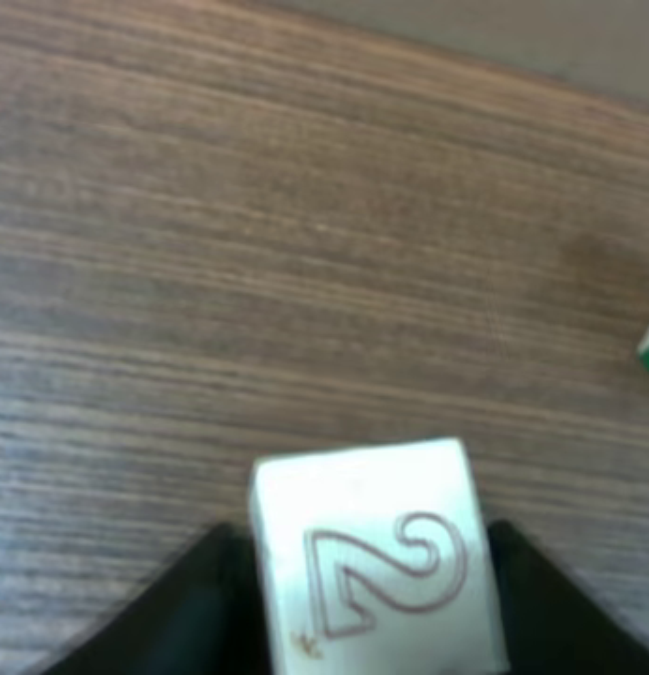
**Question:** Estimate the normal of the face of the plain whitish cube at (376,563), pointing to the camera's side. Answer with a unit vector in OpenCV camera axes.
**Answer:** x=0.12, y=-0.36, z=-0.93

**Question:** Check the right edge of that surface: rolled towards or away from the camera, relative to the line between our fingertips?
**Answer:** Away from the camera.

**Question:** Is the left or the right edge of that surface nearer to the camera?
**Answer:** The left edge.

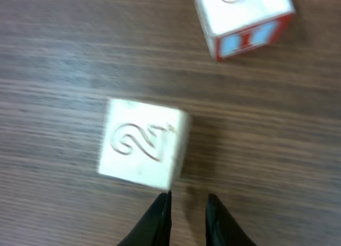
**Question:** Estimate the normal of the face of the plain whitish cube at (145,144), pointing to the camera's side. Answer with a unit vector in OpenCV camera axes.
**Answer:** x=-0.22, y=-0.01, z=-0.98

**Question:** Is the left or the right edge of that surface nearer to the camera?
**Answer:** The right edge.

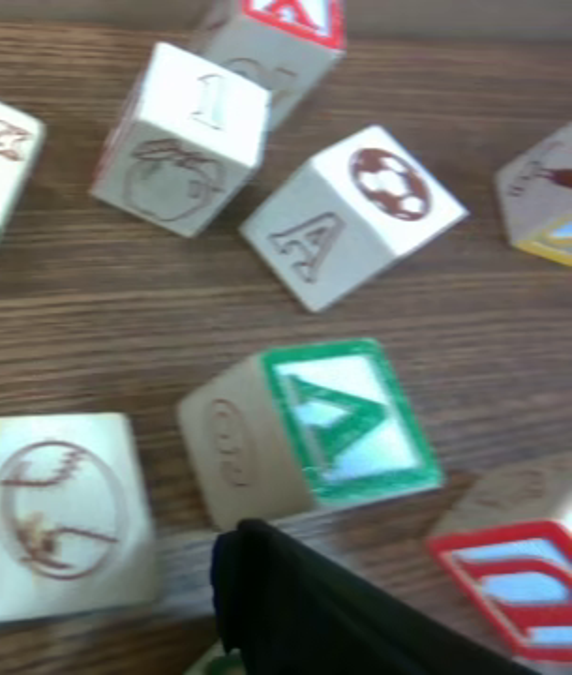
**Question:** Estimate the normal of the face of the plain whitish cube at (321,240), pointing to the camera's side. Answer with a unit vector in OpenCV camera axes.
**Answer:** x=-0.53, y=0.43, z=-0.73

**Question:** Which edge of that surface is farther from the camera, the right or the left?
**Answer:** The left edge.

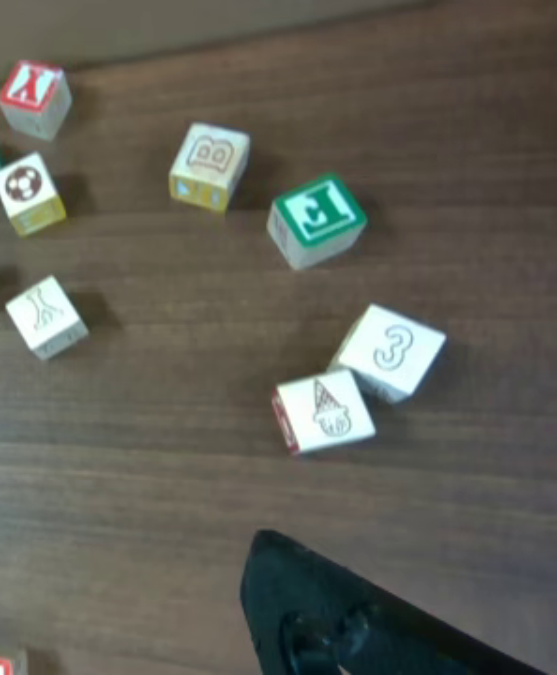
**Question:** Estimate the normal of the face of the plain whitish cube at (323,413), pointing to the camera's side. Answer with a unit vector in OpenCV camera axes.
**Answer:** x=0.12, y=-0.22, z=-0.97

